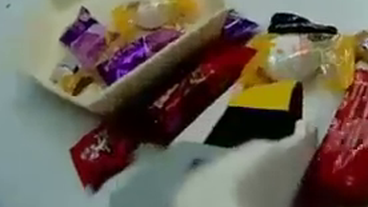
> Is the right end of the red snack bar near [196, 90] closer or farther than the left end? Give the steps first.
Ends: right [246, 41]; left [148, 137]
Axis, left to right (right, down, forward): x=0.70, y=-0.68, z=0.23
Result: farther
